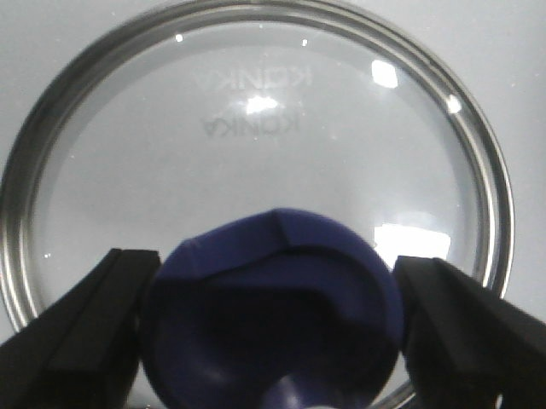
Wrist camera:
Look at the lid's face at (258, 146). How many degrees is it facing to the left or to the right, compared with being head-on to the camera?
right by 2°

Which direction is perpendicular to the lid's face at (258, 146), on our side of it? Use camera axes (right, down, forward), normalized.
(0.06, 0.23, -0.97)

